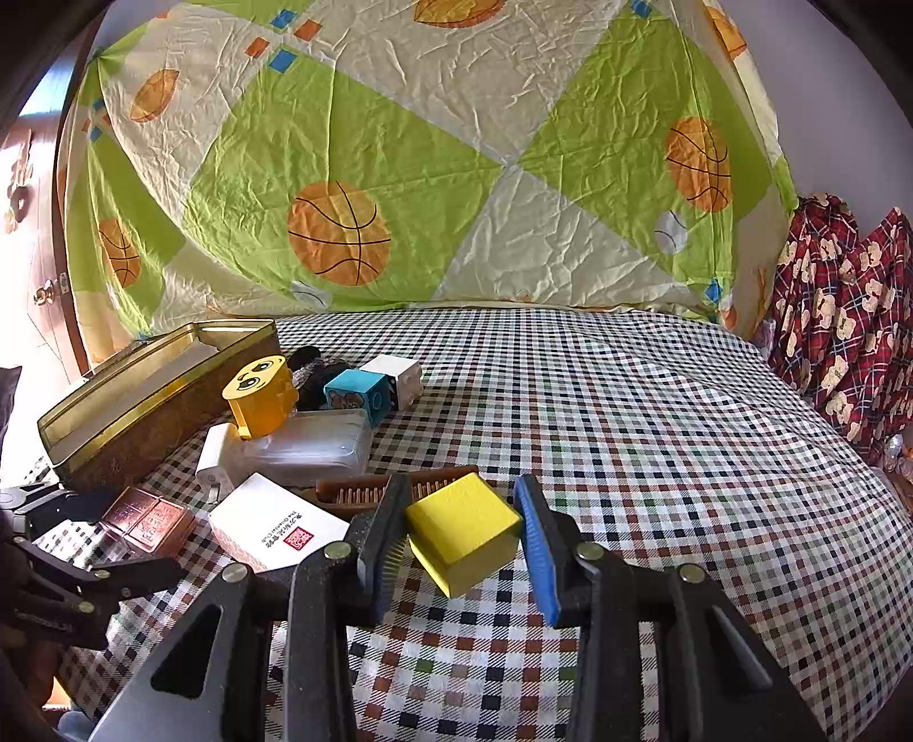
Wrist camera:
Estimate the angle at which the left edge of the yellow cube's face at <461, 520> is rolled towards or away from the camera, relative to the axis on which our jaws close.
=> 3 degrees away
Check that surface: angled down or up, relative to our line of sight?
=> up
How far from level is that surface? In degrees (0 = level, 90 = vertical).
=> 11 degrees
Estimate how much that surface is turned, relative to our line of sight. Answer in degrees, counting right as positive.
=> -3
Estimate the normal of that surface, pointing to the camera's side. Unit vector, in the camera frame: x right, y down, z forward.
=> x=-0.06, y=-0.80, z=-0.60
